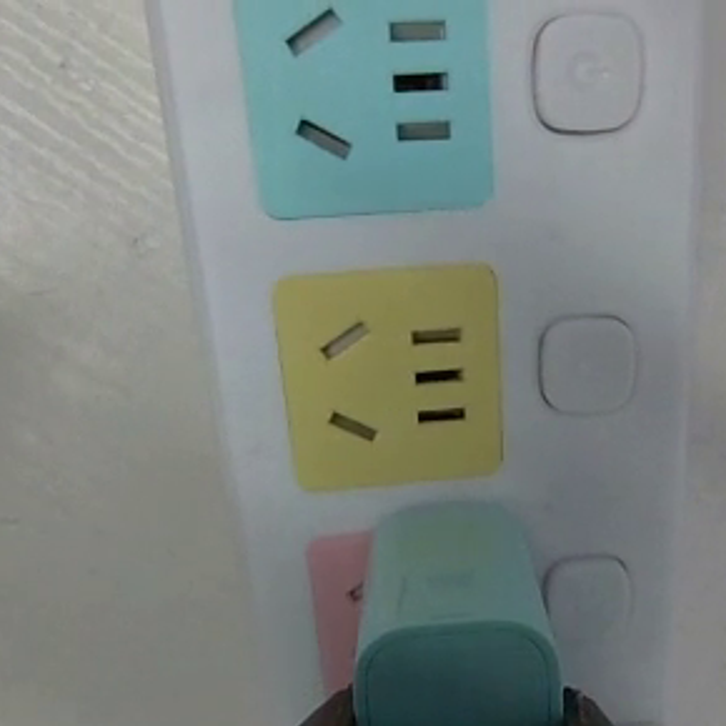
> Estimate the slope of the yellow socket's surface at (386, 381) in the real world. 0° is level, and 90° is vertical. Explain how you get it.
Normal (right, down, forward): x=0.00, y=0.19, z=-0.98
Up: x=0.04, y=0.22, z=-0.97
Result: 3 deg
